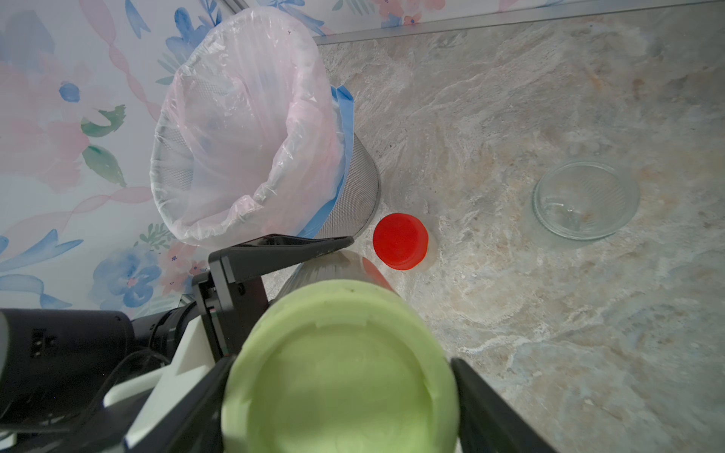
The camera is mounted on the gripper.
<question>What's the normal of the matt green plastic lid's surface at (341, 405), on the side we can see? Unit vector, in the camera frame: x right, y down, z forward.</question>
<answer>x=0.07, y=0.09, z=-0.99</answer>
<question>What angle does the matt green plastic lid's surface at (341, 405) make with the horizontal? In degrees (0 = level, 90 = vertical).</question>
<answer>33 degrees.</answer>
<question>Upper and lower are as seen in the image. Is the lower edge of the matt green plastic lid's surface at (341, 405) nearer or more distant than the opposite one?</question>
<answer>More distant.</answer>
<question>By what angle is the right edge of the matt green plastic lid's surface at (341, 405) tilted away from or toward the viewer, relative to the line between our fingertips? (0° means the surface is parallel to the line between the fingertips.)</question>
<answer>Away by 1 degree.</answer>
